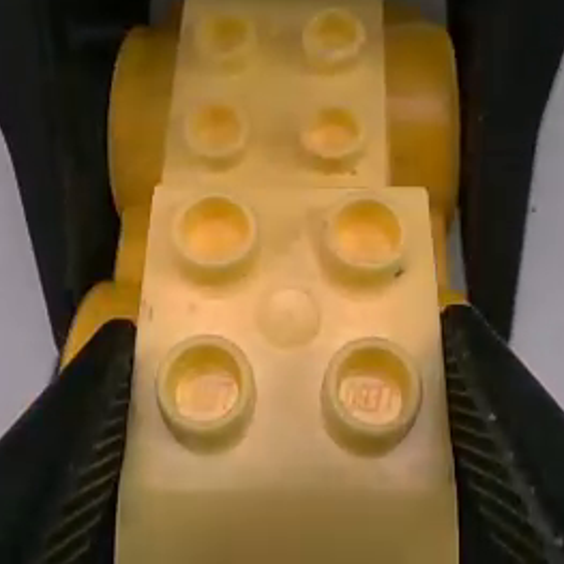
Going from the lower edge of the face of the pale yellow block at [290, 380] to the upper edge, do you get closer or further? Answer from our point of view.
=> further
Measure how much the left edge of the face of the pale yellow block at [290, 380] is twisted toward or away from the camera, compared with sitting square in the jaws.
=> away from the camera by 2 degrees
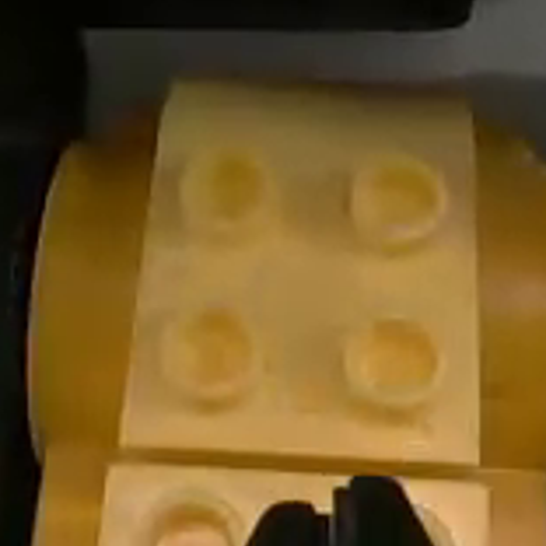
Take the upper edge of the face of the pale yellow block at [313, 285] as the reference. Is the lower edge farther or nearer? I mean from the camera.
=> nearer
